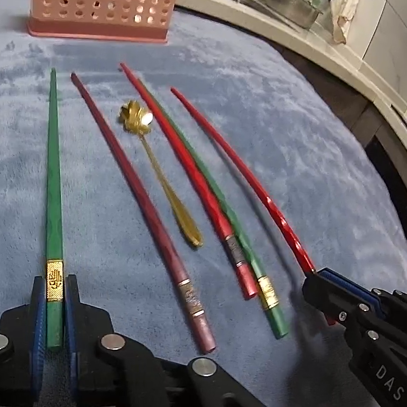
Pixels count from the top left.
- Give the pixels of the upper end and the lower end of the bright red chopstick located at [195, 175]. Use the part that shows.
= [121, 62] and [252, 297]
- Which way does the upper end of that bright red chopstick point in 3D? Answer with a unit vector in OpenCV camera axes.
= [-0.43, -0.81, 0.40]
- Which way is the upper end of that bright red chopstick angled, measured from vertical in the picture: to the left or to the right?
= to the left
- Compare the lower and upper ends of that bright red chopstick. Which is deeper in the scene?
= the upper end
